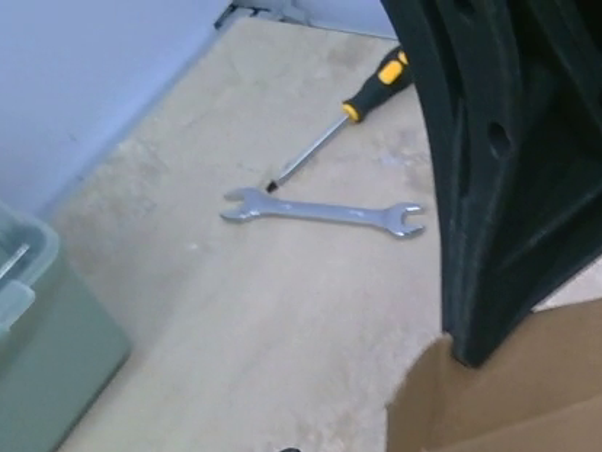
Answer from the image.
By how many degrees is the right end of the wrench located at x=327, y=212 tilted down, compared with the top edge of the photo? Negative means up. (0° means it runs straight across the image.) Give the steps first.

Ends: right x=424, y=224; left x=222, y=200
Result: 7

